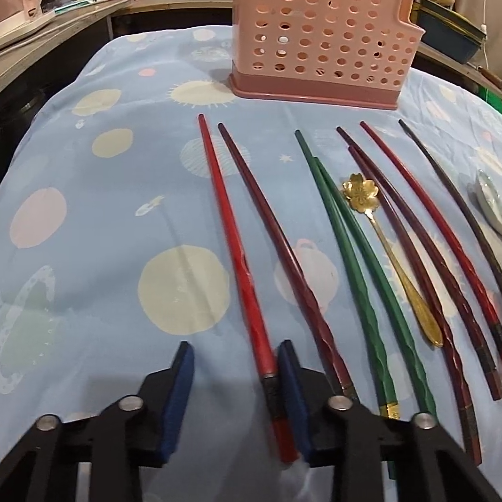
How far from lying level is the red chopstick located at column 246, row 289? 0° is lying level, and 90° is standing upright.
0 deg
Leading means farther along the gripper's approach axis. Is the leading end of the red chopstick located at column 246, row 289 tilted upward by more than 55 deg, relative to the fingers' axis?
no
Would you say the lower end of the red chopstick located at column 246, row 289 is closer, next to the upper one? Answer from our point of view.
yes
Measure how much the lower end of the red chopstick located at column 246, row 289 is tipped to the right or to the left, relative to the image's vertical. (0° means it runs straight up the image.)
15 deg to the right
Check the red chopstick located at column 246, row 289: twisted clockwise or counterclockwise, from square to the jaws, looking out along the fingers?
counterclockwise
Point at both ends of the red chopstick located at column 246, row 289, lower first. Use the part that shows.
column 290, row 463 and column 200, row 114
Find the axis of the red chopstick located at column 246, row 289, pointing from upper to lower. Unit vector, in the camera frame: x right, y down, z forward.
(0.24, 0.83, -0.51)
